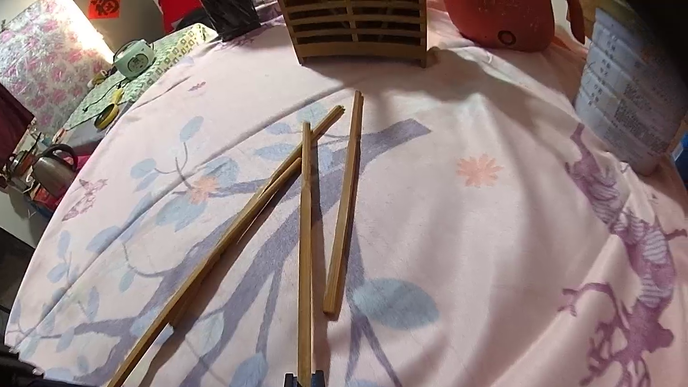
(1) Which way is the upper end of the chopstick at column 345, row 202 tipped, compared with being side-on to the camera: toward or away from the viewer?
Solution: Away from the viewer.
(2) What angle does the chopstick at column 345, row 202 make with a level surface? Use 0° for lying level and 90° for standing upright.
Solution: 0 deg.
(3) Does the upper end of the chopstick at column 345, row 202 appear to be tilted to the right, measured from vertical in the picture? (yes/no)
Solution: Yes.
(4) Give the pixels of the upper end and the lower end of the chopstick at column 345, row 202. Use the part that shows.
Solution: column 360, row 91 and column 328, row 314
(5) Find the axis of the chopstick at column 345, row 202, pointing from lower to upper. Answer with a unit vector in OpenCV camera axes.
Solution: [0.12, -0.77, 0.63]
